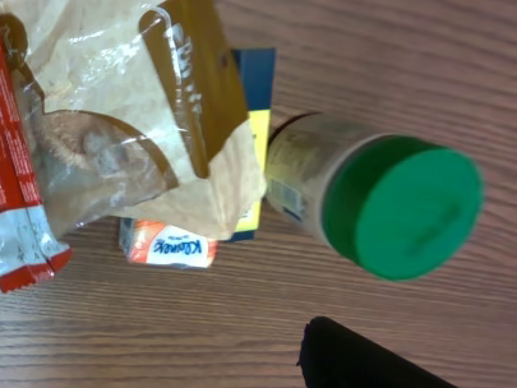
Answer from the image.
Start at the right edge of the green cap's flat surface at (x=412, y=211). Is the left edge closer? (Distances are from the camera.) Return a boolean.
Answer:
True
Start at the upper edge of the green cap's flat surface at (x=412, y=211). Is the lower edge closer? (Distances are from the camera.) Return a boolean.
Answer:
False
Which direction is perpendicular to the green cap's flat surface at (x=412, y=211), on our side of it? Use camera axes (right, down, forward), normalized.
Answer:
(0.50, 0.34, -0.80)
